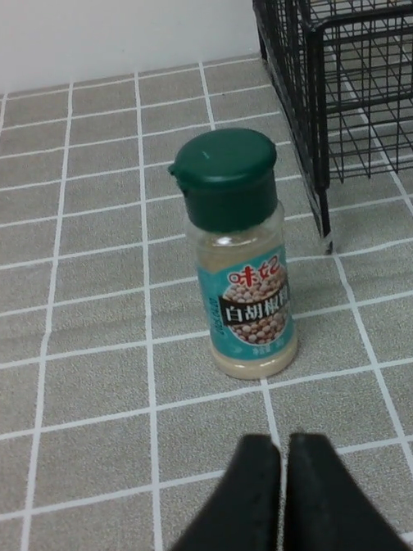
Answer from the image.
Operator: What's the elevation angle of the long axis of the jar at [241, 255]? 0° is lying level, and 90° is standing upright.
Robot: 88°.
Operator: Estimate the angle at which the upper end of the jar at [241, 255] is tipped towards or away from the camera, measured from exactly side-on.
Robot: 37° towards the camera.
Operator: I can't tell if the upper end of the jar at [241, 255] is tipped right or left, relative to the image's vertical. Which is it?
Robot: Left.
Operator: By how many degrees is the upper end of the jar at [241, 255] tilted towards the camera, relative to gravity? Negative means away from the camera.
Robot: -2
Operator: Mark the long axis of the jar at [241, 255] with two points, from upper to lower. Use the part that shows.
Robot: [223, 129] and [259, 378]
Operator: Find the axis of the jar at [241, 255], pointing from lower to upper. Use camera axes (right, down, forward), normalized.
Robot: (-0.15, -0.78, -0.61)
